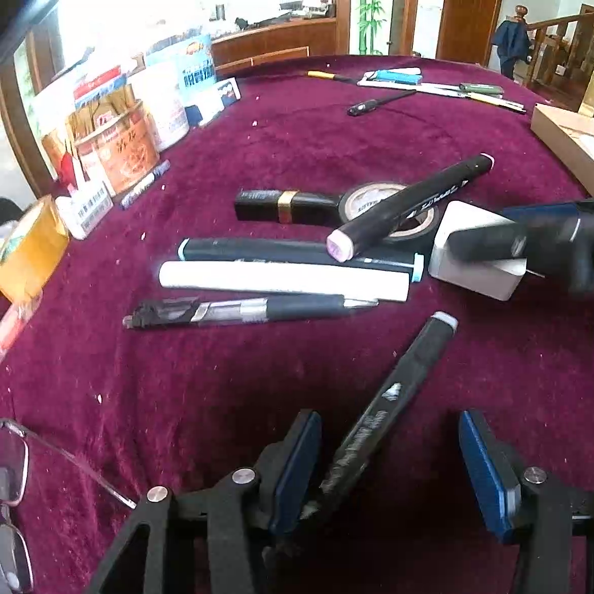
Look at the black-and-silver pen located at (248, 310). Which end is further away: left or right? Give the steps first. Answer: Ends: left (122, 319); right (377, 304)
Axis, right to left (right, down, forward): x=-0.99, y=0.04, z=0.14
Result: Left
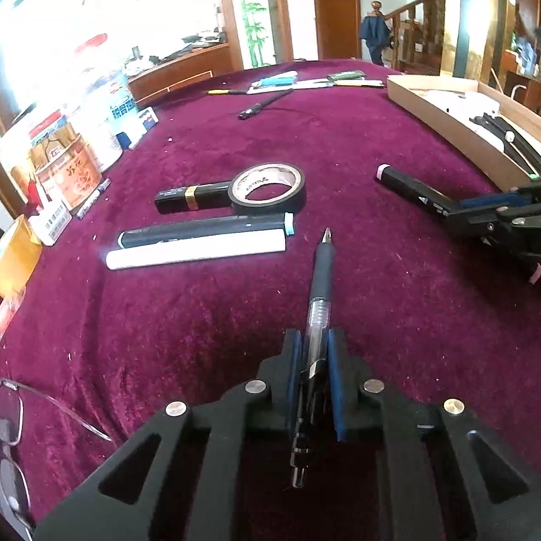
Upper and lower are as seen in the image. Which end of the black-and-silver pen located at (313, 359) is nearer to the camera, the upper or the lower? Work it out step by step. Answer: Ends: upper (326, 228); lower (299, 487)
Axis, lower to upper (right, down, forward): x=0.19, y=-0.79, z=0.59
Result: Lower
